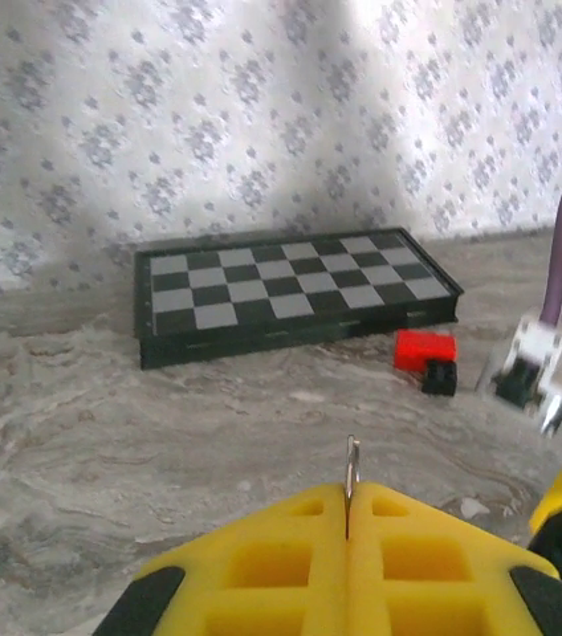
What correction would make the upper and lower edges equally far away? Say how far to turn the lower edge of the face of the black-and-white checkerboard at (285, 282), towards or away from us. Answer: turn it 59 degrees away from us
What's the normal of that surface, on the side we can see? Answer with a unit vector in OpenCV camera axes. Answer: [-0.02, -0.82, -0.57]
